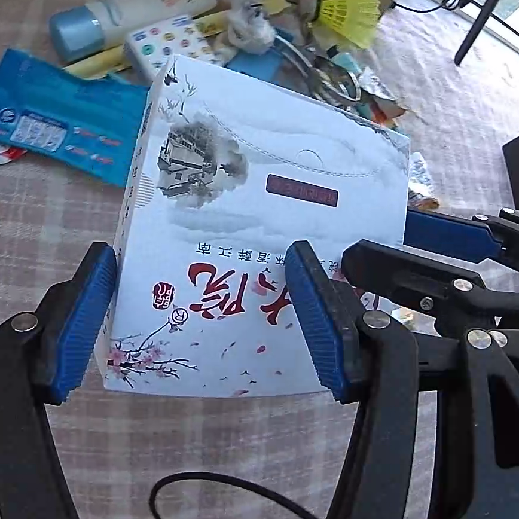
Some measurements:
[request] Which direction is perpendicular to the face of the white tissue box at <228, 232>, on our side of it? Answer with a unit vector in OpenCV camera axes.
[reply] x=0.44, y=0.09, z=-0.89
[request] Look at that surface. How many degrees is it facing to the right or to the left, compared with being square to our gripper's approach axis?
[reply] To the right by 18°.
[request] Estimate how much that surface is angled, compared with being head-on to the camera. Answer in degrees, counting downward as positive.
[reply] 2
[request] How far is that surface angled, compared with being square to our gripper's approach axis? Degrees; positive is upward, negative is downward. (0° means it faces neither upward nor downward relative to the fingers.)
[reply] 26
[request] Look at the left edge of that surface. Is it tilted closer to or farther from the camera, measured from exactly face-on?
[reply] Closer to the camera.
